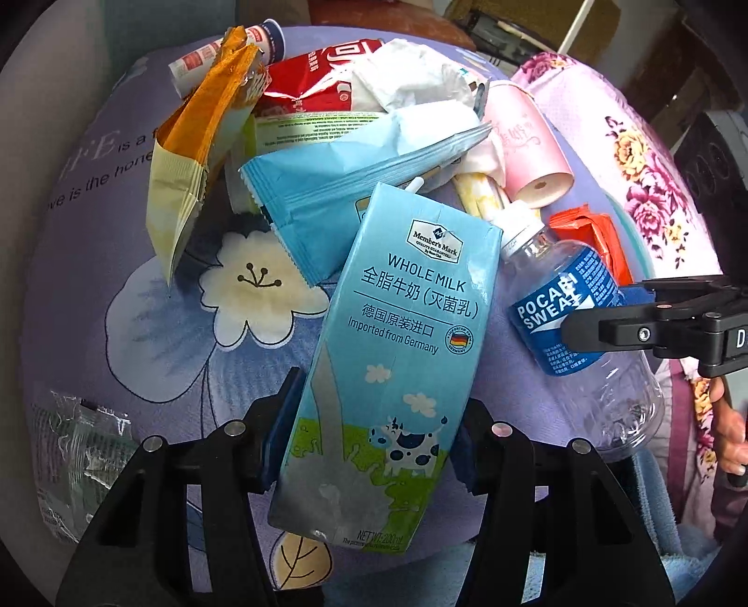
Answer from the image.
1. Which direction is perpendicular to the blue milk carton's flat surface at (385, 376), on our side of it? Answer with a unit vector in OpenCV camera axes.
(0.12, -0.15, -0.98)
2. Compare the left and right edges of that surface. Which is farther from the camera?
right
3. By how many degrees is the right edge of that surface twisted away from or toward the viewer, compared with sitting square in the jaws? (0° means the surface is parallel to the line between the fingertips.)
4 degrees away
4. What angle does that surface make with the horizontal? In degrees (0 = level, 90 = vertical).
13 degrees
